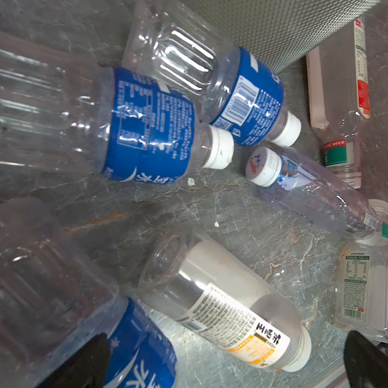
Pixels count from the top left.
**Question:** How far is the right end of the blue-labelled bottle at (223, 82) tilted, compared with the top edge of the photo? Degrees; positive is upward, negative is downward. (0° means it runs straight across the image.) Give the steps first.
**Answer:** Ends: right (295, 139); left (133, 11)
Result: -38

